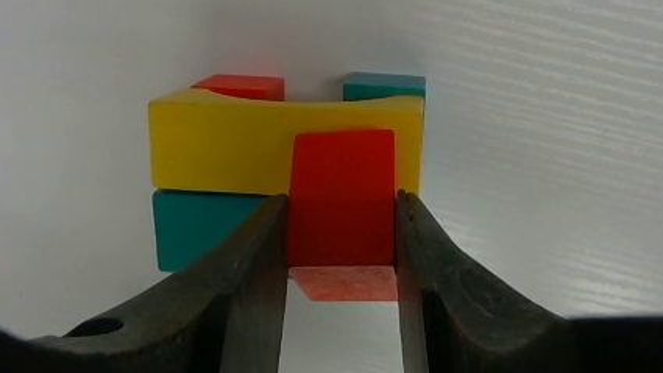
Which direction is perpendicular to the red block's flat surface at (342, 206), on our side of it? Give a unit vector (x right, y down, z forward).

[-0.11, -0.45, -0.89]

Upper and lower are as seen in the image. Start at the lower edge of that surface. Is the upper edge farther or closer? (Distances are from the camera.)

farther

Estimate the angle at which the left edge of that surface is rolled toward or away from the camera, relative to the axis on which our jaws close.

3 degrees away

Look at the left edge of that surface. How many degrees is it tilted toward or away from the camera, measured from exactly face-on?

6 degrees away

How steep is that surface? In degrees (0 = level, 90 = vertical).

46 degrees

